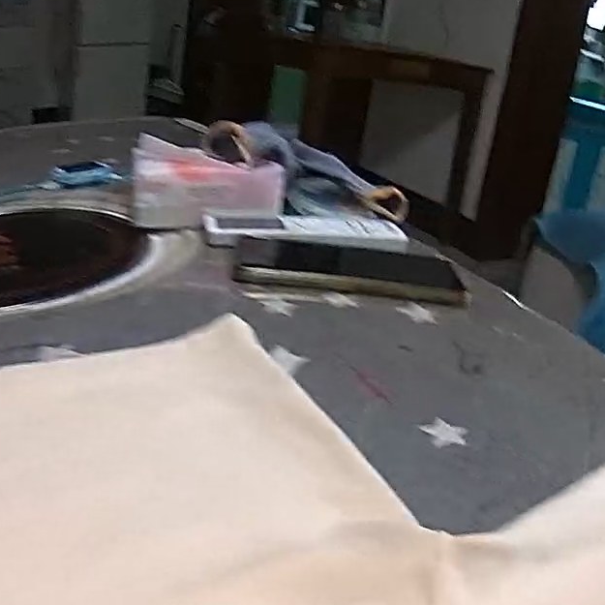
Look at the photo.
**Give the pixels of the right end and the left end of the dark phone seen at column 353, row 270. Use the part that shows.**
column 470, row 284 and column 235, row 260

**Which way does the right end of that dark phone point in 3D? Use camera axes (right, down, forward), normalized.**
x=0.99, y=0.08, z=0.12

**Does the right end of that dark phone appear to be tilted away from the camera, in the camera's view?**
Yep

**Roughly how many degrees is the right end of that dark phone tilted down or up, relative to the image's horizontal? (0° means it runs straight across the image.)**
6 degrees down

